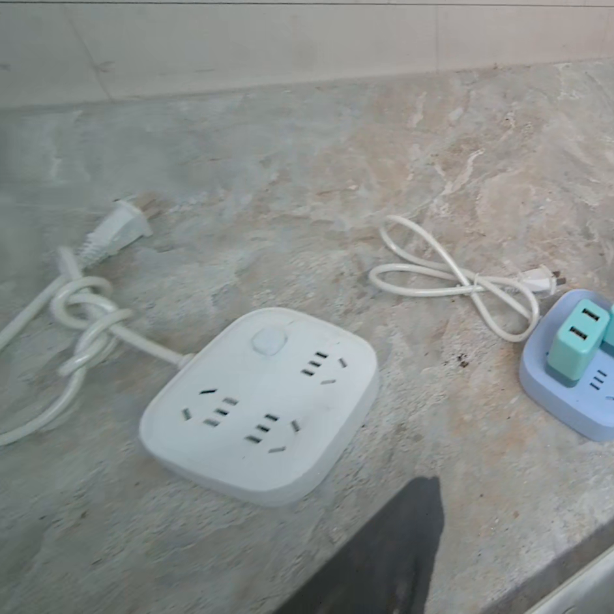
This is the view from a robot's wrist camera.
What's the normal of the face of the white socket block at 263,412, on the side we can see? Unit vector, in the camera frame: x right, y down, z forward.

x=-0.17, y=-0.60, z=-0.79

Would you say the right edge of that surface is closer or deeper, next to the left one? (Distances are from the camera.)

Closer

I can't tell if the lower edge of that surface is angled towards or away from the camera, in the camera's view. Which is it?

Towards

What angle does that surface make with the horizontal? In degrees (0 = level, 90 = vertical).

0°

